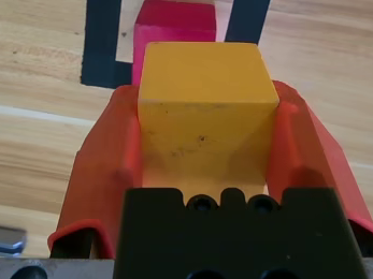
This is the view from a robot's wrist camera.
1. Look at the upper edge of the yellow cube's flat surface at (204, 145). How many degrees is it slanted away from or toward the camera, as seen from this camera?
Toward the camera by 42°
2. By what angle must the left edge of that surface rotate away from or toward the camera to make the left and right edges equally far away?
Turn it away from the camera by 3°
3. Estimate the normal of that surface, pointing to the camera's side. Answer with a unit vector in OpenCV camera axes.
x=0.00, y=0.66, z=-0.75
